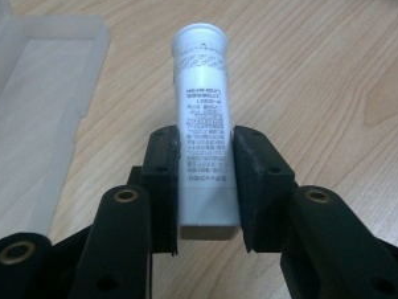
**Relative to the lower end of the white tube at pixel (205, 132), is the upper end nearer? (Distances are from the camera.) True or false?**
False.

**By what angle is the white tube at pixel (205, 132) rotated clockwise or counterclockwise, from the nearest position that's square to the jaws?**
0°.

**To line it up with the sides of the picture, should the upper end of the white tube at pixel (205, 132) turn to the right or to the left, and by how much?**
Turn it right by 2°.

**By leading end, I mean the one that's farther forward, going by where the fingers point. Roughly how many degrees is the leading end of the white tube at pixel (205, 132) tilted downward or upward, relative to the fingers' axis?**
Up by 49°.

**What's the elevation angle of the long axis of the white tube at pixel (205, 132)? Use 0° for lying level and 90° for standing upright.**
5°.

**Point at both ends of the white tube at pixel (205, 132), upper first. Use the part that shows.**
(201, 23) and (209, 238)

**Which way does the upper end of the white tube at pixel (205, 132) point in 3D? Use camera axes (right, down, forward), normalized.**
x=-0.02, y=-0.92, z=0.38

